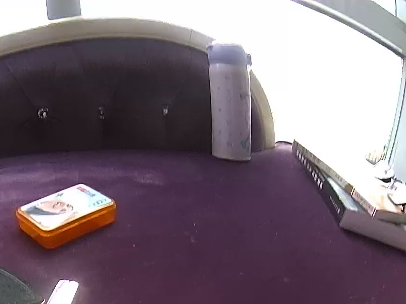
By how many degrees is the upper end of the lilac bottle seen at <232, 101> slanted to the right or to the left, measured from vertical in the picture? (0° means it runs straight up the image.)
3 degrees to the left
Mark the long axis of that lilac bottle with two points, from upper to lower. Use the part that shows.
<226, 42> and <233, 161>
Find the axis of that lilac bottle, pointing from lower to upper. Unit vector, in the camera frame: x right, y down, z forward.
(0.03, -0.99, -0.11)
